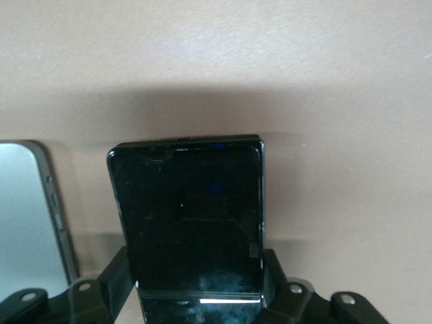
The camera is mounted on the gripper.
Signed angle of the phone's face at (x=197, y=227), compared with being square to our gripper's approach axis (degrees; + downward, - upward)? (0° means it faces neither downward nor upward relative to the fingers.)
11

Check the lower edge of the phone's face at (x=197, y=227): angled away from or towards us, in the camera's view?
away

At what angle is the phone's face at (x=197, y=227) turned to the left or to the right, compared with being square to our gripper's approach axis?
3 degrees left

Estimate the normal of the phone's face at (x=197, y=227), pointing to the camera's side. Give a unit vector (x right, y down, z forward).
(-0.05, 0.30, -0.95)

